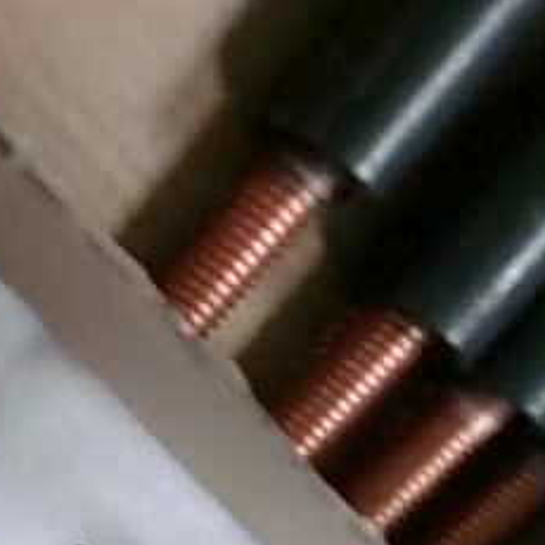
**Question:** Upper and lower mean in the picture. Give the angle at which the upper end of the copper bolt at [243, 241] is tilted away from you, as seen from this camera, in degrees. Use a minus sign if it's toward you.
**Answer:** 13

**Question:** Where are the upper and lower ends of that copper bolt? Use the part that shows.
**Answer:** [316, 156] and [174, 322]

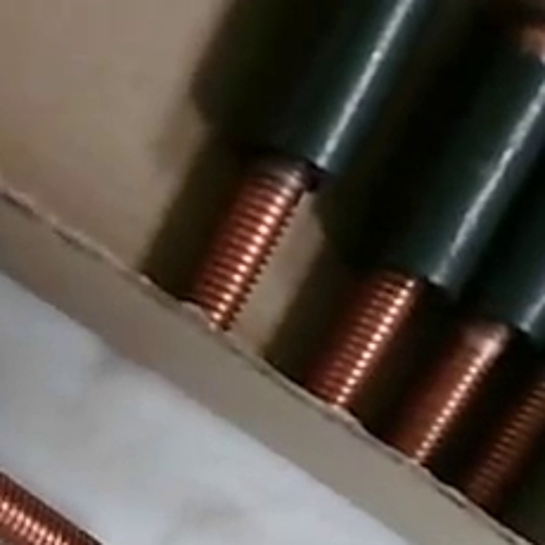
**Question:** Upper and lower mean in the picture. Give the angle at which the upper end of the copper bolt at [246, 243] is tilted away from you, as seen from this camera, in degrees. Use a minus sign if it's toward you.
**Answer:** 13

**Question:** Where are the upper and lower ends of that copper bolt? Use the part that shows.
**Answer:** [289, 158] and [204, 323]

